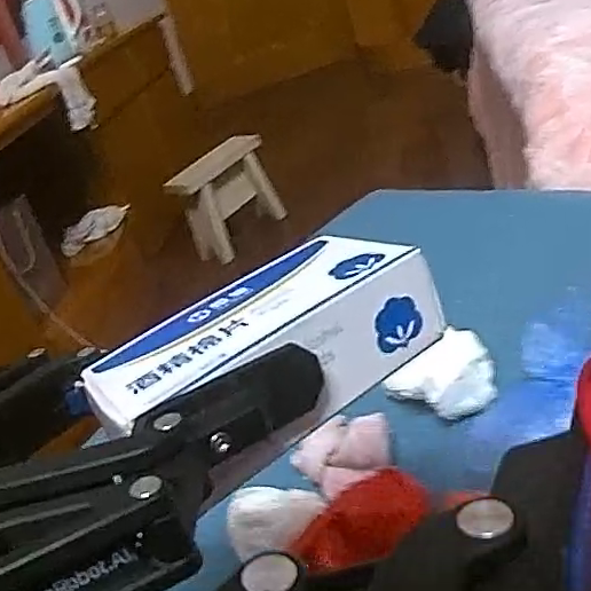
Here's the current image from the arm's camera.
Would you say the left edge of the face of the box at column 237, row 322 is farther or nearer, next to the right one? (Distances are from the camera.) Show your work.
Normal (right, down, forward): (-0.31, -0.87, -0.39)
Result: farther
